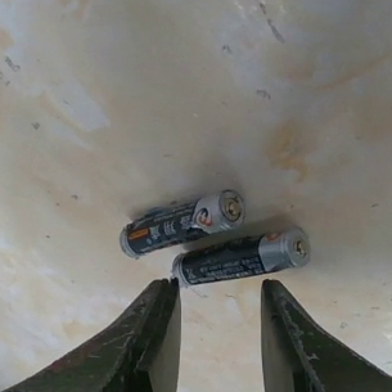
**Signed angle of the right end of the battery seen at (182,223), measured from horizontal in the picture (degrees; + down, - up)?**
-16

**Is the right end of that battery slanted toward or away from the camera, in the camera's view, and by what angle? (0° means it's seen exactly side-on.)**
46 degrees toward the camera.

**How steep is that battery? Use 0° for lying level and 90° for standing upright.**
1 degree.

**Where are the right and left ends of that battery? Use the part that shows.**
(244,205) and (119,242)

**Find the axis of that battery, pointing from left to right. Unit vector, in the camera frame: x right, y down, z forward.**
x=0.70, y=-0.23, z=-0.68

